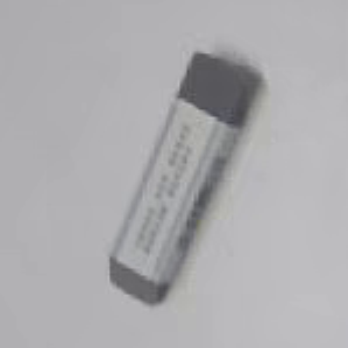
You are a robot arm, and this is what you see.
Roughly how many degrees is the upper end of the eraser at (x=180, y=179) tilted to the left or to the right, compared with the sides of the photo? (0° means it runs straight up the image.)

23 deg to the right

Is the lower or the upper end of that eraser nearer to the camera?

the upper end

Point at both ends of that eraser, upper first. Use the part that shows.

(x=231, y=59) and (x=131, y=296)

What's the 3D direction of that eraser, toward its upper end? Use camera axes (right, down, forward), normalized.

[0.40, -0.90, -0.17]

